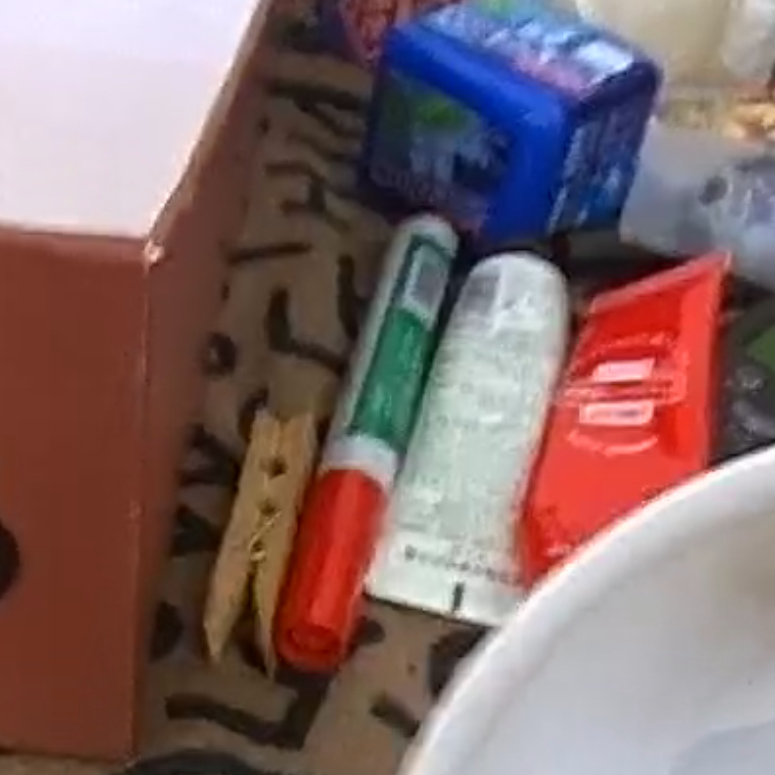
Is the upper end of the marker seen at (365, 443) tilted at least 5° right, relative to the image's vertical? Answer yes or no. Yes.
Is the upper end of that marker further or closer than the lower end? Further.
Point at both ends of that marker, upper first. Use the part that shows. (433, 217) and (299, 671)
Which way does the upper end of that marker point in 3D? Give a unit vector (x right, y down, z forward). x=0.18, y=-0.61, z=0.77
